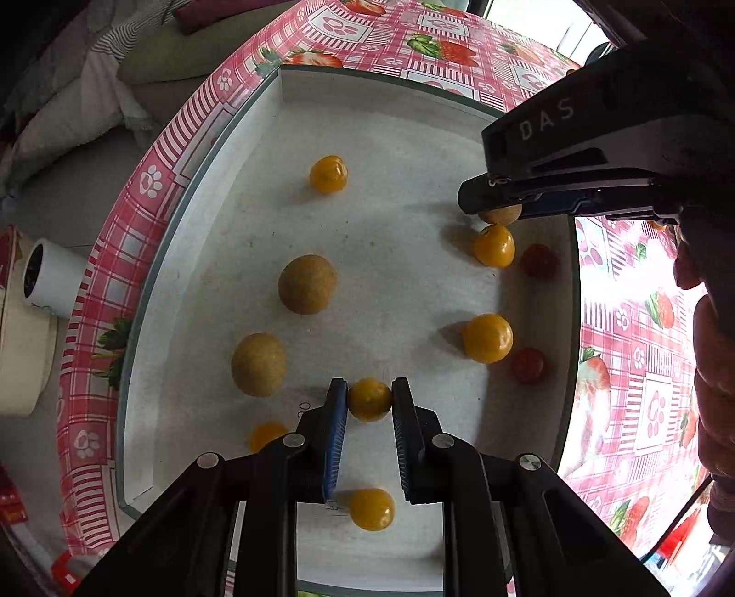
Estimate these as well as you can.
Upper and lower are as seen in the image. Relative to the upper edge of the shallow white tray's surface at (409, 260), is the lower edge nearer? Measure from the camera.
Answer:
yes
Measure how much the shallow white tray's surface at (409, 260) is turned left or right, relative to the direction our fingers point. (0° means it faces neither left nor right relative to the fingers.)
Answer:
5 deg right
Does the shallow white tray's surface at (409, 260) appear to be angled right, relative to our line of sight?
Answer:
yes
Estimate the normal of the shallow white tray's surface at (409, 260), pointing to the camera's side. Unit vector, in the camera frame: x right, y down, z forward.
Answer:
x=0.08, y=-0.25, z=-0.96
